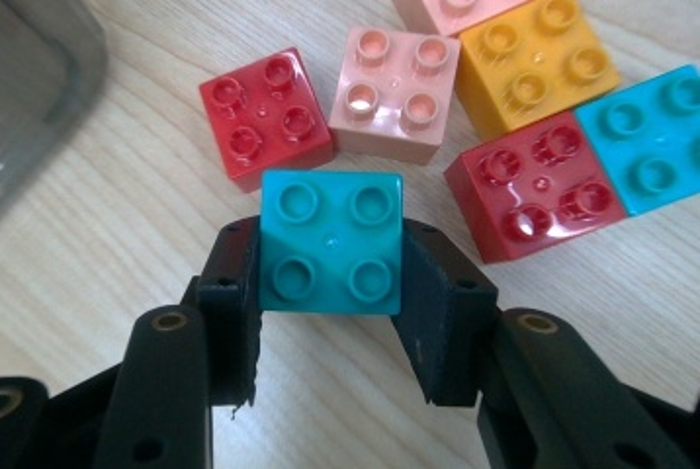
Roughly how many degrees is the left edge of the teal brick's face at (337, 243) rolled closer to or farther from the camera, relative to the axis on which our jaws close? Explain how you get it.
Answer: Normal (right, down, forward): x=0.08, y=-0.03, z=-1.00
Line between the fingertips: x=0.99, y=0.01, z=0.16
Result: Farther by 4 degrees.
